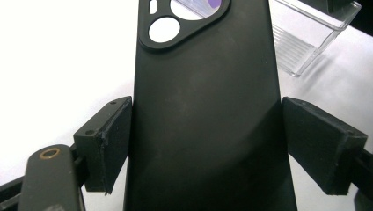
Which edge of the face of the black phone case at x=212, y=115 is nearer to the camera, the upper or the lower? lower
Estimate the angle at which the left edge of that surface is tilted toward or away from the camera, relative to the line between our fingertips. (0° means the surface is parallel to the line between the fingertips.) away by 2 deg
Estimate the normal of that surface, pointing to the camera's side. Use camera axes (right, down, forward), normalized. (-0.04, -0.24, -0.97)
